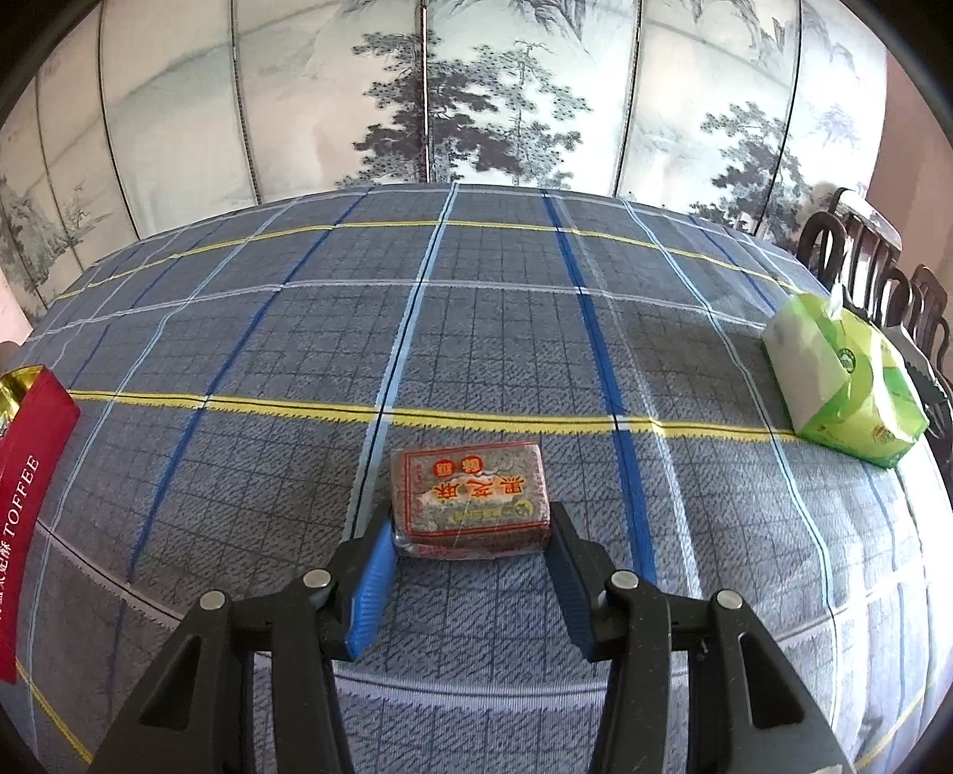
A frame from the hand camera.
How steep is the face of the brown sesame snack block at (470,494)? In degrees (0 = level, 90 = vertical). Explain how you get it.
Normal (right, down, forward): [-0.01, -0.64, -0.77]
Up: [0.03, -0.69, -0.73]
Result: 4°.
